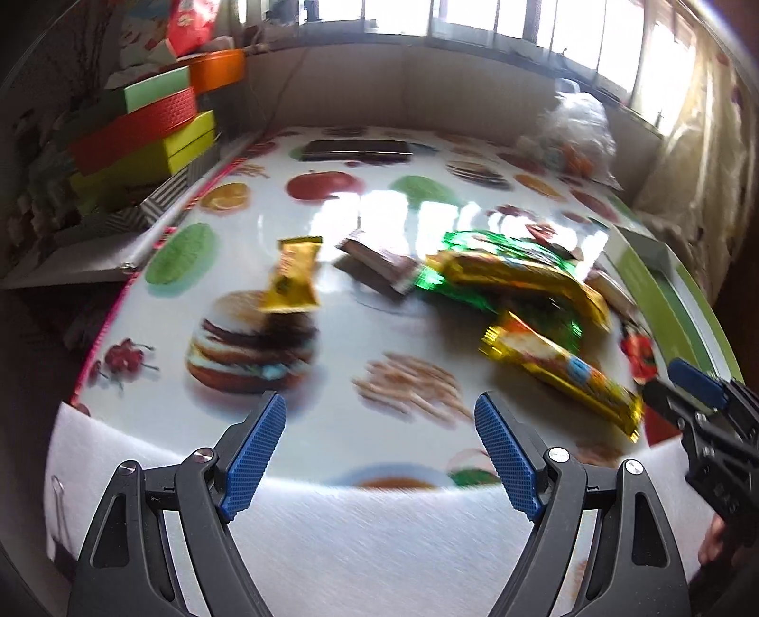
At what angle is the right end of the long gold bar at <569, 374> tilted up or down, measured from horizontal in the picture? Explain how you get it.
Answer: Ends: right <643, 427>; left <489, 324>
Result: 34 degrees down
